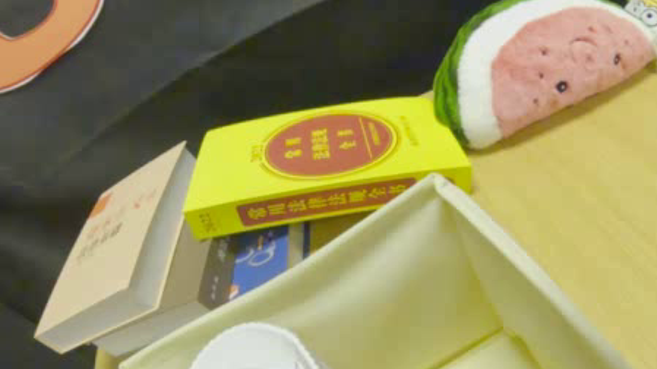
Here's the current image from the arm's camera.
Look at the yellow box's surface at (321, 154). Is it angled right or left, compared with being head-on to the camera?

left

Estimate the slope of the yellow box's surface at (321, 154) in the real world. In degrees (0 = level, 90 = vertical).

18°

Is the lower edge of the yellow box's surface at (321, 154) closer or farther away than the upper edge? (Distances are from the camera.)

closer

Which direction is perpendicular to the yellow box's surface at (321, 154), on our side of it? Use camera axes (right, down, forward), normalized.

(-0.17, -0.77, -0.62)

